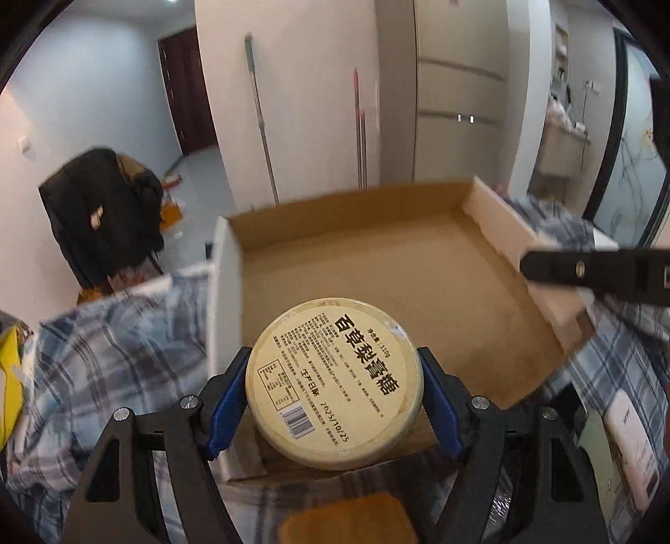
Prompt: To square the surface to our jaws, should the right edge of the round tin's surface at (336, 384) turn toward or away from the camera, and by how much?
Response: Turn it 5° away from the camera

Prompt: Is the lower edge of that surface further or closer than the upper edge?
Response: Closer

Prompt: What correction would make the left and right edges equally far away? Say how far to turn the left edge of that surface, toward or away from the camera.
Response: Turn it 4° toward the camera

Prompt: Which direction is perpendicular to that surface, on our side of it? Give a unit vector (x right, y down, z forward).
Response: x=-0.07, y=-0.58, z=-0.81

